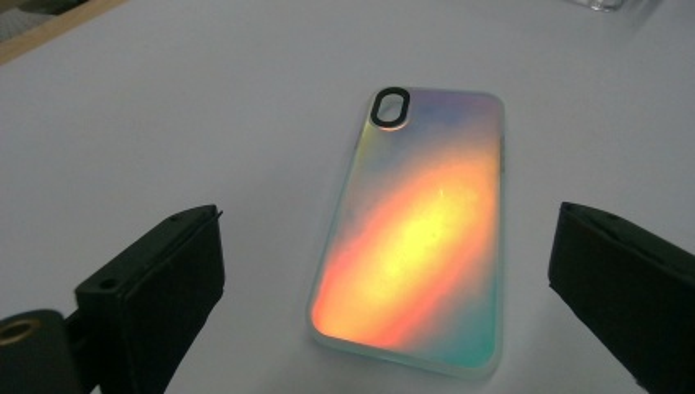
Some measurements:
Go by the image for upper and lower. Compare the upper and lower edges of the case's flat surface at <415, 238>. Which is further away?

upper

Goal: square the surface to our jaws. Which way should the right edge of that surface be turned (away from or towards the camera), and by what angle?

turn it away from the camera by 6 degrees

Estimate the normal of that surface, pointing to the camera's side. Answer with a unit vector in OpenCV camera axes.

x=-0.11, y=-0.56, z=-0.82

